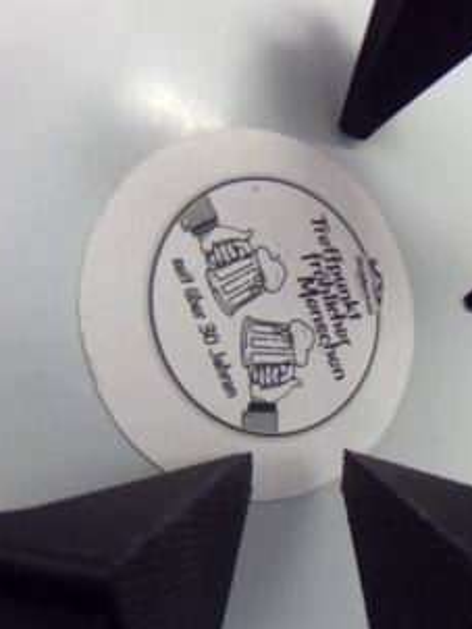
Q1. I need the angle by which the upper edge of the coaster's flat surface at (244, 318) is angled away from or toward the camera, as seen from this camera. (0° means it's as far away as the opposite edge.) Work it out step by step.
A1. Normal (right, down, forward): x=0.41, y=-0.13, z=-0.90
Result: away by 8°

